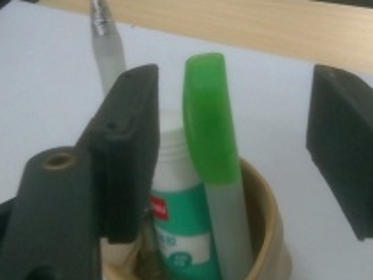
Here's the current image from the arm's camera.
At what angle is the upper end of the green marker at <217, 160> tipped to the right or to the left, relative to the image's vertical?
11° left
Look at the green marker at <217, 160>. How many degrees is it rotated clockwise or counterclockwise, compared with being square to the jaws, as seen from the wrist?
11° CCW
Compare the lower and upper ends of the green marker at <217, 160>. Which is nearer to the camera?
upper
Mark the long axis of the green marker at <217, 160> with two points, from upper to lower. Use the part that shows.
<197, 56> and <240, 279>
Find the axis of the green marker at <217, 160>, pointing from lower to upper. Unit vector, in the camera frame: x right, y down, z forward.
(-0.19, -0.82, -0.54)
